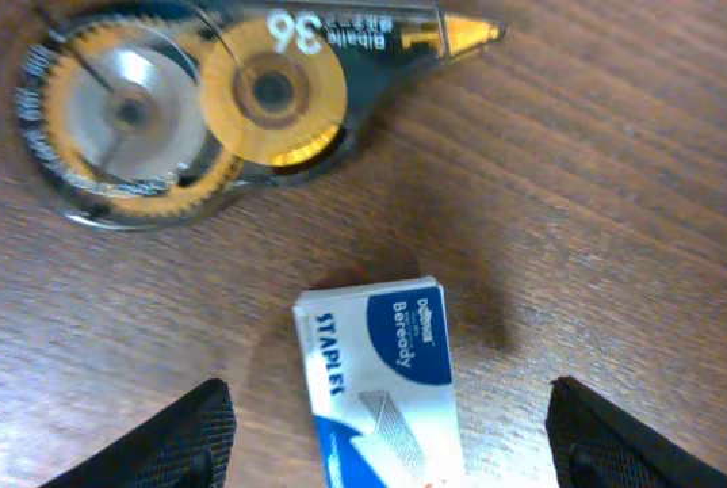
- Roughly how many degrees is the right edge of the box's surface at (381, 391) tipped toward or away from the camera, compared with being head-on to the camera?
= 1° toward the camera.
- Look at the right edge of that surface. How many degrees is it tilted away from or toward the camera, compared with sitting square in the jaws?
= 1° away from the camera.
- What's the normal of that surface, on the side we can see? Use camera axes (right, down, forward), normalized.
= x=-0.06, y=0.06, z=-1.00
